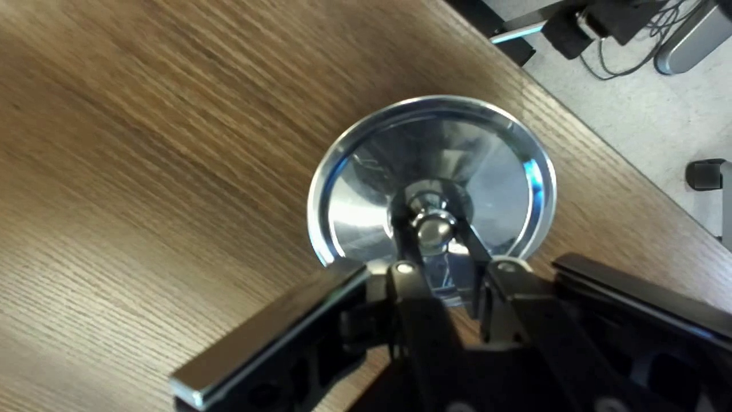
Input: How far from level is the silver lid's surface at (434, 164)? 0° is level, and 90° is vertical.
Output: 4 degrees.
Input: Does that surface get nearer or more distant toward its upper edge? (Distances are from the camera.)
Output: Nearer.
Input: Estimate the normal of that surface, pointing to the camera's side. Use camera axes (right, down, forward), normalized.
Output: [-0.02, 0.37, -0.93]
